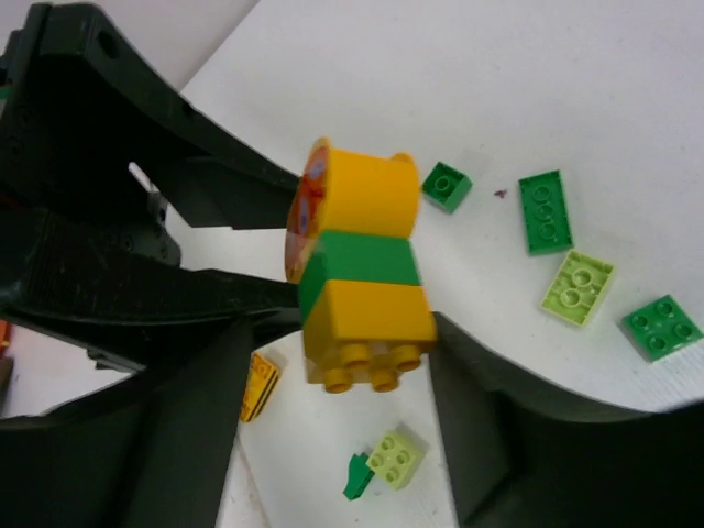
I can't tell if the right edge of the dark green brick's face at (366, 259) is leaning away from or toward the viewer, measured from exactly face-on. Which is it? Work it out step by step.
Normal (right, down, forward): (0.28, -0.60, -0.75)
Result: away
